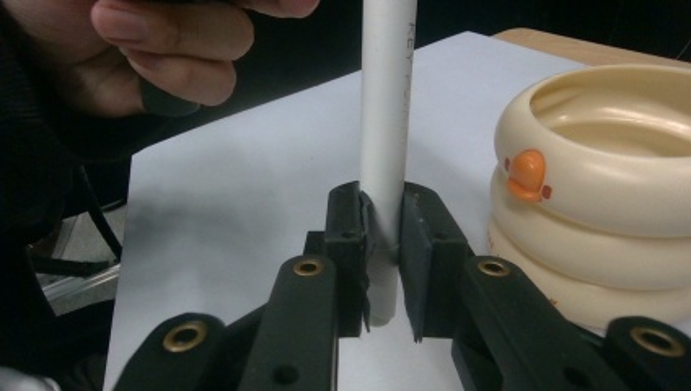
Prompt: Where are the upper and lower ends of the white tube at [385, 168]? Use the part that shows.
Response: [387, 0] and [384, 325]

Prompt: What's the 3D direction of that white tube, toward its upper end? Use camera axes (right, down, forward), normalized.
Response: [-0.03, -0.93, -0.38]

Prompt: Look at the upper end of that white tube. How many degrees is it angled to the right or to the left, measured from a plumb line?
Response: right by 10°

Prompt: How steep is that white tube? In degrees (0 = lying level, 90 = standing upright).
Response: 70°

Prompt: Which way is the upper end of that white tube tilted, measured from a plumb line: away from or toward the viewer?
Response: away

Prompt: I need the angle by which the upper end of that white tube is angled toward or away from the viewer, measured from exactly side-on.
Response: toward by 22°

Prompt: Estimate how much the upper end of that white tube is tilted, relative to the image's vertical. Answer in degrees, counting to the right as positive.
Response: 1

